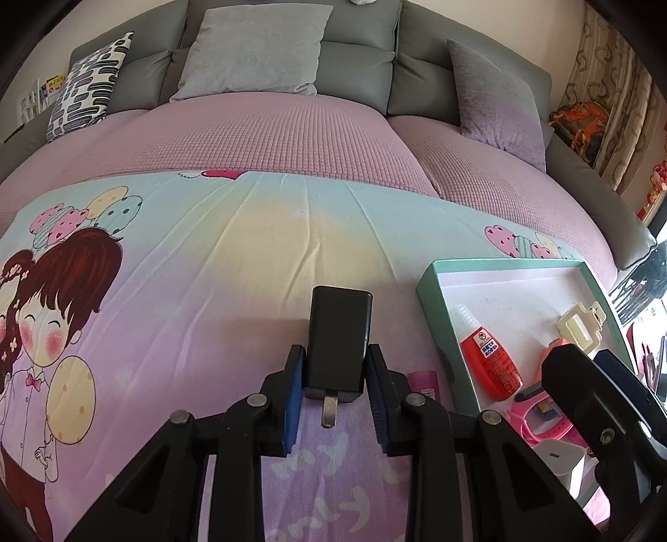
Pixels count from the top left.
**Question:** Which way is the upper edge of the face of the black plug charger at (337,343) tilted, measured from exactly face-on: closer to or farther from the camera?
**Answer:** farther from the camera

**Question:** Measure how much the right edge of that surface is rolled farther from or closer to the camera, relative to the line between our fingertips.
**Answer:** 6° farther from the camera

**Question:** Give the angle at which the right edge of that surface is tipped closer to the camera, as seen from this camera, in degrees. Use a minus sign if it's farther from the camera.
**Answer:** -8

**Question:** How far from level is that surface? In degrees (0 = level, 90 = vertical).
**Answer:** 8°

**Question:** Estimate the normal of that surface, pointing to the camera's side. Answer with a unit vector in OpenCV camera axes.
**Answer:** x=0.13, y=-0.51, z=-0.85

